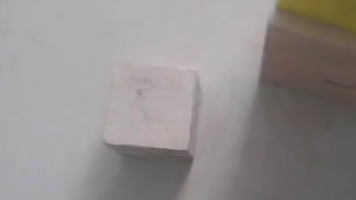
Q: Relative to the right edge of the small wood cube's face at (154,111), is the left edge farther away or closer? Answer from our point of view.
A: Farther away
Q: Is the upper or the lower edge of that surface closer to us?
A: The lower edge
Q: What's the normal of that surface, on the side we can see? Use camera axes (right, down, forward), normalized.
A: [-0.12, -0.28, -0.95]
